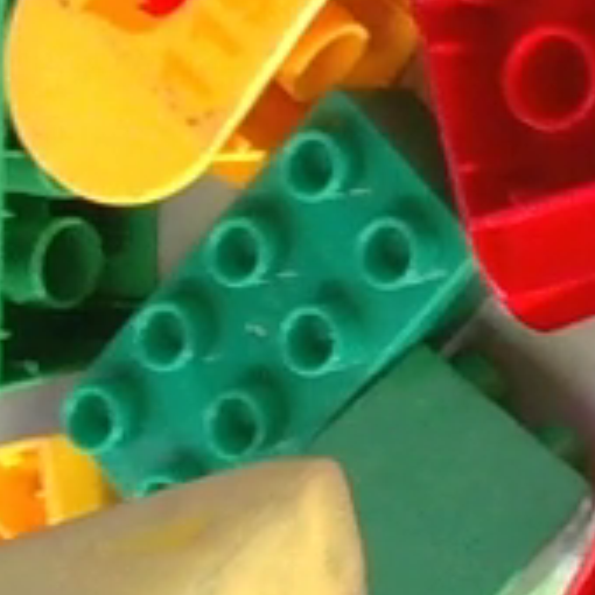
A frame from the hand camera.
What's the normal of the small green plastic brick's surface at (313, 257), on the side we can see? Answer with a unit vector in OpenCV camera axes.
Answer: x=-0.55, y=0.12, z=-0.82
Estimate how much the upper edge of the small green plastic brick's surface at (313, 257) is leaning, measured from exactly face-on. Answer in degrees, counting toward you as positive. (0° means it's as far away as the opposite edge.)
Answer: 7
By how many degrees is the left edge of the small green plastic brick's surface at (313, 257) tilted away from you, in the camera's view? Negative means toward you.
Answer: 33
